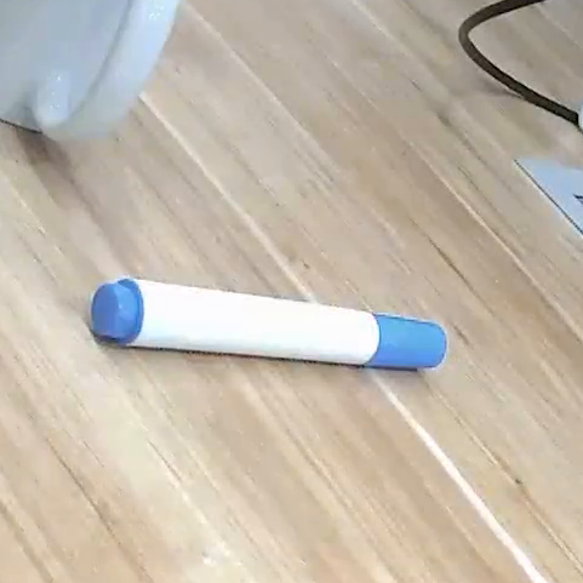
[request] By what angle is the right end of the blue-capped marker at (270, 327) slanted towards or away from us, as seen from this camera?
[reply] 41 degrees away
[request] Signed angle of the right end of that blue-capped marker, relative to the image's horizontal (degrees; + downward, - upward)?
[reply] 7
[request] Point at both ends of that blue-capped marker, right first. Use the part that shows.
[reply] (446, 348) and (90, 307)
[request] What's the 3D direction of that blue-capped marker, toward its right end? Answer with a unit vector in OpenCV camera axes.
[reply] [0.75, 0.10, 0.66]
